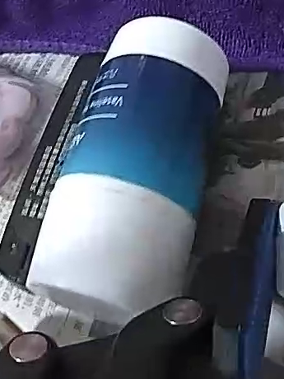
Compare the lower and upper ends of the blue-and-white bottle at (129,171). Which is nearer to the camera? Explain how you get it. Ends: lower (90,324); upper (178,20)
Axis, upper to lower (right, down, forward): x=-0.27, y=0.93, z=-0.26
Result: Lower.
